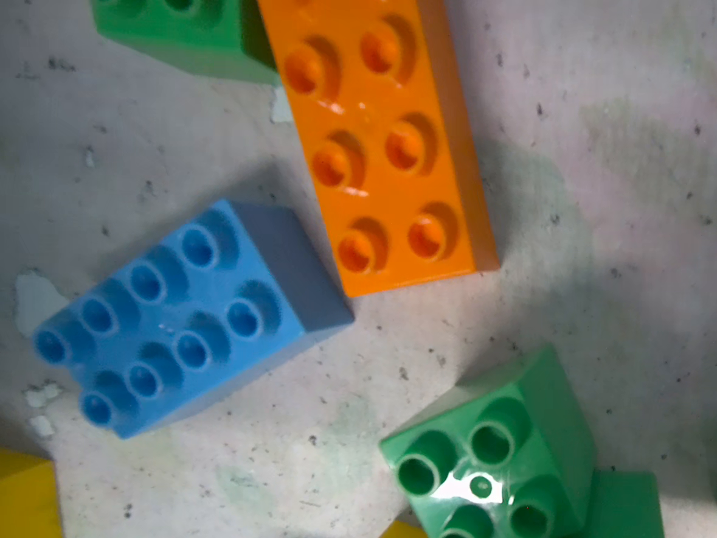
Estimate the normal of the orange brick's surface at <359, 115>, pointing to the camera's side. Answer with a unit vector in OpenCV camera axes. [-0.53, 0.05, -0.85]
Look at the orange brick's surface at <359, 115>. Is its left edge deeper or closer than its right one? deeper
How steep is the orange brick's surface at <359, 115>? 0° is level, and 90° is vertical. 1 deg
